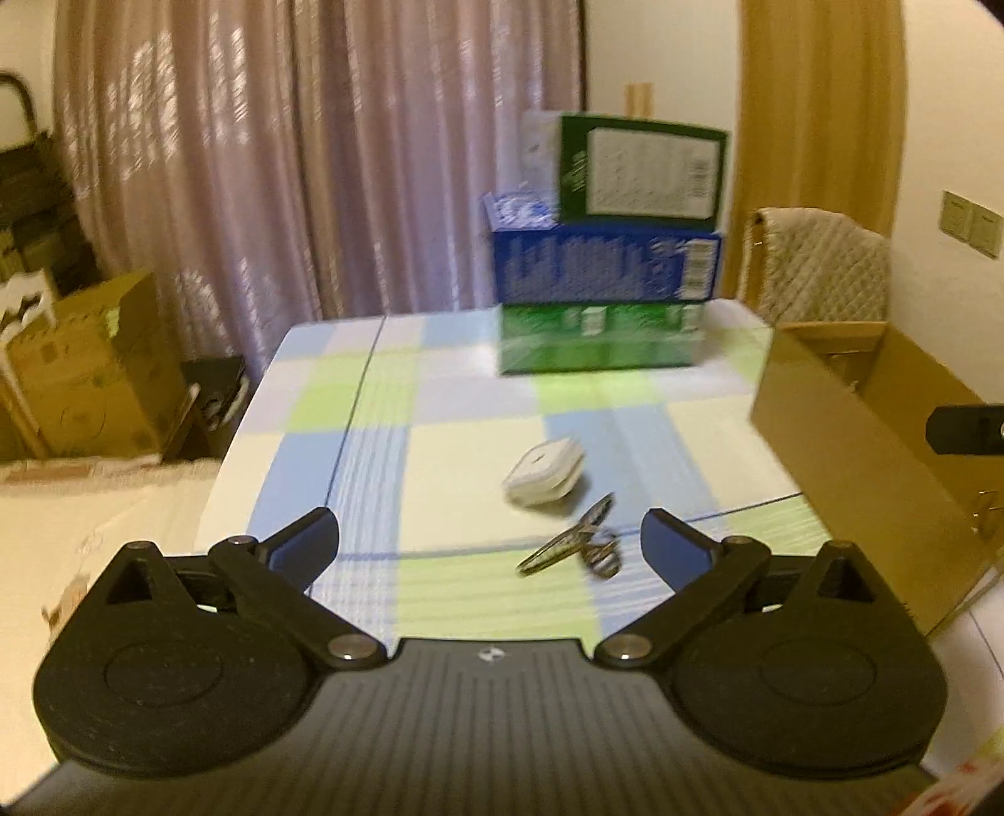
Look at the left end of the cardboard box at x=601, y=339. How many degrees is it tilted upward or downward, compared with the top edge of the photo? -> 1° down
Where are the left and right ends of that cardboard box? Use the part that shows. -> x=497, y=342 and x=705, y=337
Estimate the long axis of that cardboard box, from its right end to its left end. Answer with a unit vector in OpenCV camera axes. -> x=-1.00, y=0.05, z=-0.06
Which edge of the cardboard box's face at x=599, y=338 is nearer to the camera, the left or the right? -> Left
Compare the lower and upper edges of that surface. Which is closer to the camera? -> Upper
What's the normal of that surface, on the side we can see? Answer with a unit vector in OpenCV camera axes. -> x=0.08, y=0.57, z=-0.82
